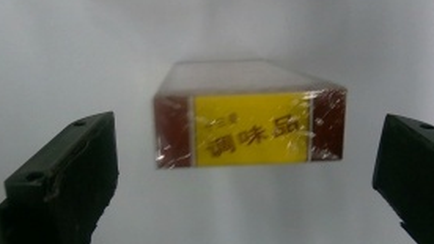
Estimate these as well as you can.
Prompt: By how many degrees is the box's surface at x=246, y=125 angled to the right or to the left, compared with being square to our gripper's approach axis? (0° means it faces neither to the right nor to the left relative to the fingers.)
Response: Right by 3°.

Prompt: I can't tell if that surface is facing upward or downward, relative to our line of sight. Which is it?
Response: Down.

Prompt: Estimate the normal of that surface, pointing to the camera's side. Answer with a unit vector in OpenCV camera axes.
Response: [0.07, 0.26, -0.96]

